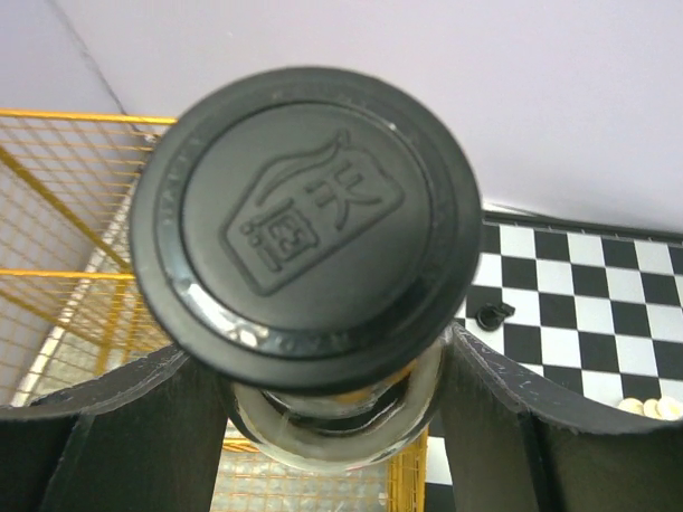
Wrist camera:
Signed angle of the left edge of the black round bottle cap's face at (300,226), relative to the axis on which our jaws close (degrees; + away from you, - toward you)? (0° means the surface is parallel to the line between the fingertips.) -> -4
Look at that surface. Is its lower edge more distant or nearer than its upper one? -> Nearer.
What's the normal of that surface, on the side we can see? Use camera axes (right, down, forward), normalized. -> x=0.03, y=-0.27, z=-0.96
